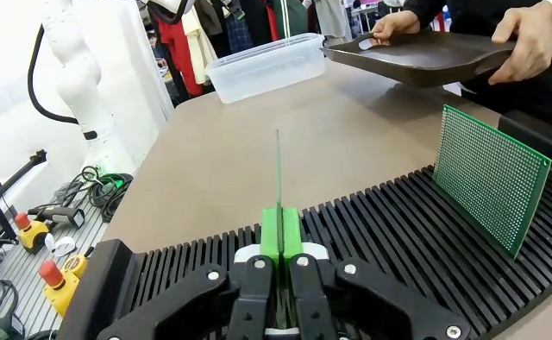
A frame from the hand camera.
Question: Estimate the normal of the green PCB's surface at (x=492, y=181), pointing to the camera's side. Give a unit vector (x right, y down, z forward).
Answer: (-0.99, 0.10, -0.10)

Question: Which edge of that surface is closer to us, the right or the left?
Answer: The right edge

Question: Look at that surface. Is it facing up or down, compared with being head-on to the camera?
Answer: Down

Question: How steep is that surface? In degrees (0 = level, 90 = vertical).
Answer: 76°

